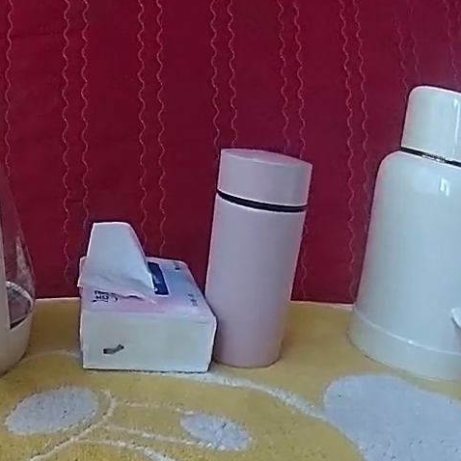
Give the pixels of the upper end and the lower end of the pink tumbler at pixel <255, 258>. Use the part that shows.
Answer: <264, 149> and <243, 368>
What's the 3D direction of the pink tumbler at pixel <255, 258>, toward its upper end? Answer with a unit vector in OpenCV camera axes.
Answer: x=0.08, y=-0.96, z=-0.26
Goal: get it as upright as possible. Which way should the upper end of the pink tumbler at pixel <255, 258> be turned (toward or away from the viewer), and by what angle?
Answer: turn it 4° away from the viewer
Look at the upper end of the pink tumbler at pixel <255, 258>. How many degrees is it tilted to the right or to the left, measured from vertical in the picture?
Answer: 5° to the right
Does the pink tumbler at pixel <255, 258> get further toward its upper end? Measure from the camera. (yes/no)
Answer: no
